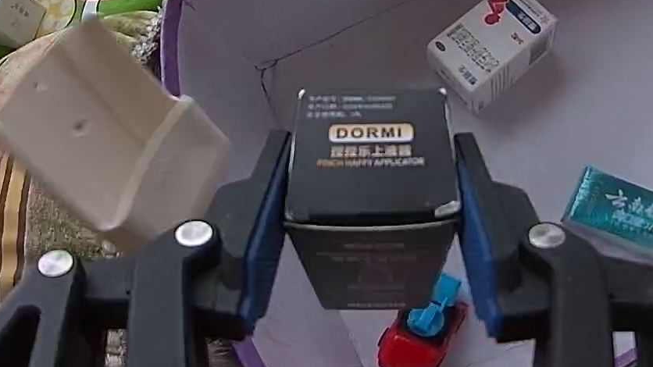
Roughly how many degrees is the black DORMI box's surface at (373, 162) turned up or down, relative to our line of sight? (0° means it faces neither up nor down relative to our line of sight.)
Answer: up by 34°
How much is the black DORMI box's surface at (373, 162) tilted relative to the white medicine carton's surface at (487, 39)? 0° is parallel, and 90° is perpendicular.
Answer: 25°
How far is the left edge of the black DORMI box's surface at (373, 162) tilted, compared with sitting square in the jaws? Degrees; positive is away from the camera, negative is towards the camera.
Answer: 2
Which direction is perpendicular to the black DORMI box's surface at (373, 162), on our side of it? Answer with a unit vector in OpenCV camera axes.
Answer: [-0.10, -0.53, -0.84]
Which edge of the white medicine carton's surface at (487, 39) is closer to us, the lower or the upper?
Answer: lower
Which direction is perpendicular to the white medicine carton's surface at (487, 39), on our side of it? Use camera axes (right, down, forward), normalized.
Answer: [-0.33, -0.17, -0.93]
